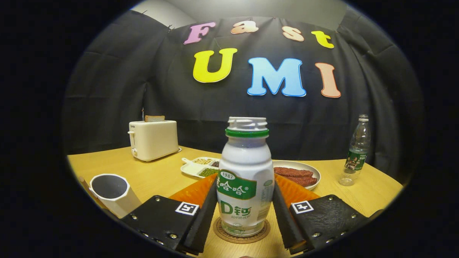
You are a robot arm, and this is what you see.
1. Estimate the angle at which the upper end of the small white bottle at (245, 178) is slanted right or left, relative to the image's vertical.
right by 4 degrees
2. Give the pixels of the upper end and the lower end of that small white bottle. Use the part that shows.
(248, 117) and (240, 236)
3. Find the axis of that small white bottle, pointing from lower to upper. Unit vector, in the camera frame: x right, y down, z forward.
(0.05, -1.00, 0.02)
